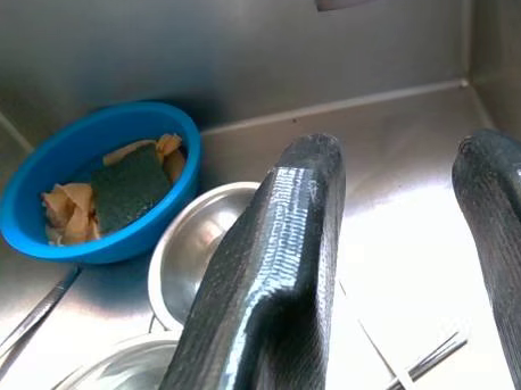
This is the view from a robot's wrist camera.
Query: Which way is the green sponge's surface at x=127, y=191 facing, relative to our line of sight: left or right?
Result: Left.
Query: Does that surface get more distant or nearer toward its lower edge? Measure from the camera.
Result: Nearer.
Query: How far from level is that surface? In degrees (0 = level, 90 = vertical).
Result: 1 degree.
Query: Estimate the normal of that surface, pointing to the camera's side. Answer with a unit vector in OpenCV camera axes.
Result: (-0.29, -0.59, -0.75)
